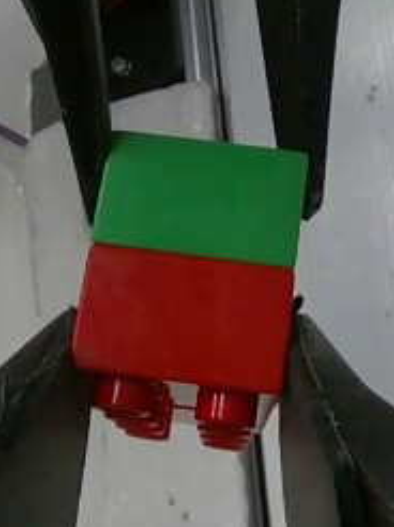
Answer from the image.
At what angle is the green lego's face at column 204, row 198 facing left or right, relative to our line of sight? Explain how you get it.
Normal (right, down, forward): [-0.05, -0.25, -0.97]
Result: Left by 2°.
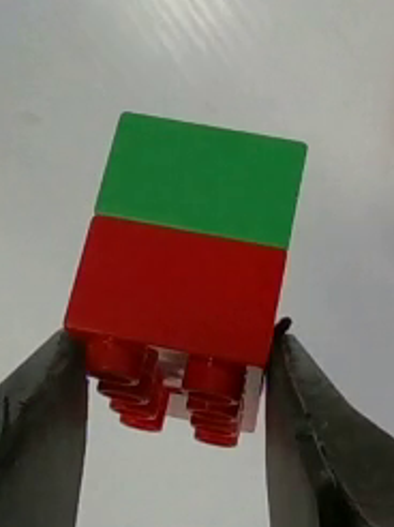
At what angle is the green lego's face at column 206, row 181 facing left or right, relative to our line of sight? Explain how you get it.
Normal (right, down, forward): [-0.02, -0.38, -0.92]
Result: Left by 1°.
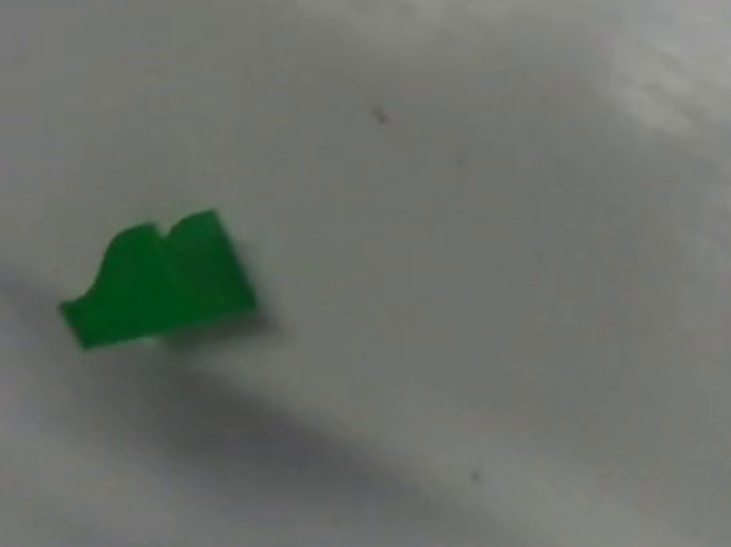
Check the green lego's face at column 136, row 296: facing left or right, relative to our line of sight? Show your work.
Normal (right, down, forward): [-0.58, 0.21, -0.78]
Result: Left.
